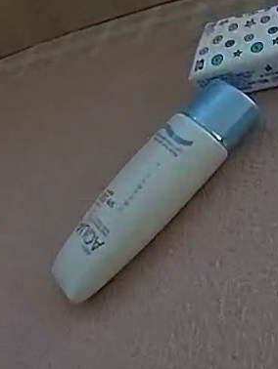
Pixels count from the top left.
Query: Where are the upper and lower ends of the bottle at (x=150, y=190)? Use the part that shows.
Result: (x=242, y=91) and (x=62, y=293)
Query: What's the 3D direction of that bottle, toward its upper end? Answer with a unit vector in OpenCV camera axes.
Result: [0.67, -0.74, 0.00]
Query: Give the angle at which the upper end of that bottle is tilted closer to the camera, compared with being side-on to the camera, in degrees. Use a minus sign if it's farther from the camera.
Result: 0
